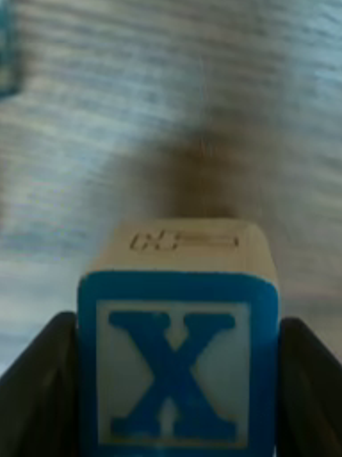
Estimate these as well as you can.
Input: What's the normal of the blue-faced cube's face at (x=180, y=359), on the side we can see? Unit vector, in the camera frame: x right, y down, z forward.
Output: [-0.04, 0.16, -0.99]
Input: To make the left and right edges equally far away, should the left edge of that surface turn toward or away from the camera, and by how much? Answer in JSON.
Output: {"turn": "toward", "degrees": 1}
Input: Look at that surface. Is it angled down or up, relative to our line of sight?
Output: down
